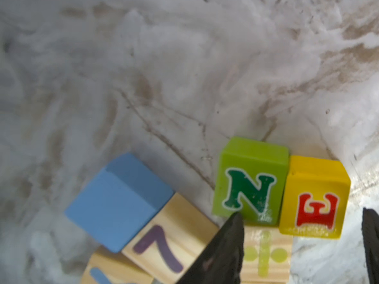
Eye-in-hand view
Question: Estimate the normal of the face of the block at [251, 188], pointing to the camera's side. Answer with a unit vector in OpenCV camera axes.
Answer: (-0.37, 0.32, -0.87)

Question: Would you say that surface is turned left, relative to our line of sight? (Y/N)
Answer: Y

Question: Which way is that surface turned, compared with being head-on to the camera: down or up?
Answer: down

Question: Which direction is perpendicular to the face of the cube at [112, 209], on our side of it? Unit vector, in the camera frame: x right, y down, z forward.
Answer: (-0.39, 0.35, -0.85)

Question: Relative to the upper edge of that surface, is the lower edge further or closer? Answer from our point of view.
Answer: further

